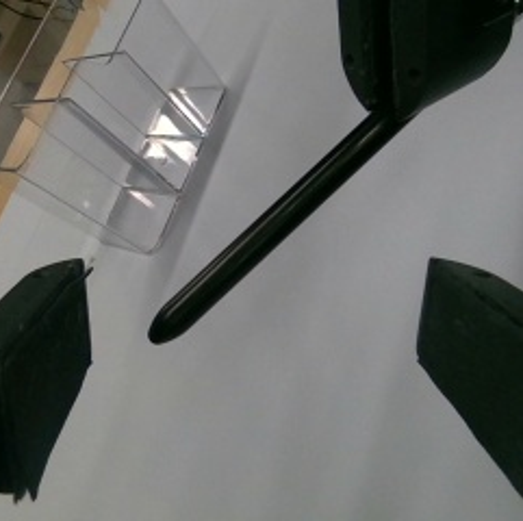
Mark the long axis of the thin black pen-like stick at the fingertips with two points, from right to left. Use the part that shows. 396,114 and 151,340
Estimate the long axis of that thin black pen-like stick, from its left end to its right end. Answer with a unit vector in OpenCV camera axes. x=0.73, y=-0.68, z=0.11
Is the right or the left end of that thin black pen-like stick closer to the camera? Left.
